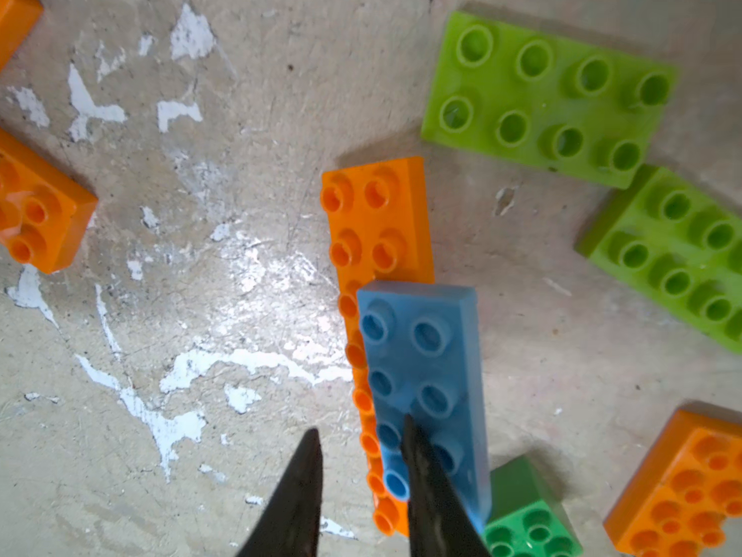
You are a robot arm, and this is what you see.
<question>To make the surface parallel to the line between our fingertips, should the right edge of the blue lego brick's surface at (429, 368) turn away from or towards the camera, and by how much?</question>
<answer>Turn it away from the camera by 30°</answer>
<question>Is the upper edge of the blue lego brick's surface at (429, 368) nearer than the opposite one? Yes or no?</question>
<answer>Yes</answer>
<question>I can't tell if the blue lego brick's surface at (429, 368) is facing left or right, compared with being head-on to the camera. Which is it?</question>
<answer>Left</answer>
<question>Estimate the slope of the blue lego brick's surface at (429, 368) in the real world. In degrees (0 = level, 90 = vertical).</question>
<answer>26°</answer>
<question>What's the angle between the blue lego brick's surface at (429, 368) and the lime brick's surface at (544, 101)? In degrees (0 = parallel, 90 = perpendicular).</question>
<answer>26°</answer>
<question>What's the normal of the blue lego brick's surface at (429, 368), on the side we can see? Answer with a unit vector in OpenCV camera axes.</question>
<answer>[-0.48, 0.30, -0.82]</answer>
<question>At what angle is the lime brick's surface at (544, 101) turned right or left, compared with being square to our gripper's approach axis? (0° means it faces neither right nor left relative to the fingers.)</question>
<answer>Left by 4°</answer>
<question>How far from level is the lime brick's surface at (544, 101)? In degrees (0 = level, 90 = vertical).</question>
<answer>0°</answer>
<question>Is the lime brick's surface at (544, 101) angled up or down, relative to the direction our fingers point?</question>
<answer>Up</answer>
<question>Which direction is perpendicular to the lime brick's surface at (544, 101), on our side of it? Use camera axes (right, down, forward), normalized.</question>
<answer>[-0.05, 0.37, -0.93]</answer>
